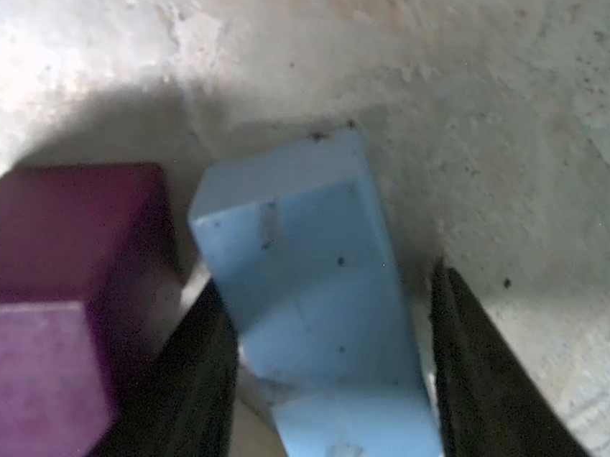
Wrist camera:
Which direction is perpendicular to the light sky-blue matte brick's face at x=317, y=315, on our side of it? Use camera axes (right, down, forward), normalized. x=-0.03, y=0.61, z=-0.79
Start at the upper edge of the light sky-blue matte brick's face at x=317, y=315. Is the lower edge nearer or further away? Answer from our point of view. further away
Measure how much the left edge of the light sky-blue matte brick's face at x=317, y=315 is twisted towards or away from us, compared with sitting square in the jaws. 1° towards us
